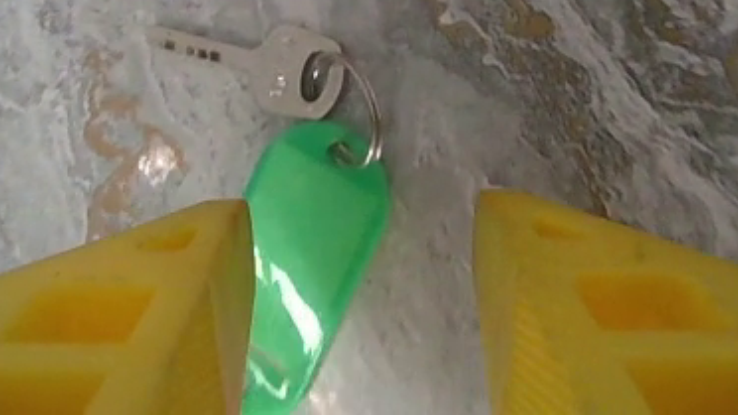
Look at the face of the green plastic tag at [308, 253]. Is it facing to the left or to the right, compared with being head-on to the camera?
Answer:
to the left
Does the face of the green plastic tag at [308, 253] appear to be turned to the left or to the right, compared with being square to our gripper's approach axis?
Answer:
to the left
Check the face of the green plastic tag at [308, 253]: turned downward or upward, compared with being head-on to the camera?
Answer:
downward
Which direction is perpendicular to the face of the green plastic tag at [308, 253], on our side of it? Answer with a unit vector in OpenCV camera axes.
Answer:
(-0.23, 0.21, -0.95)
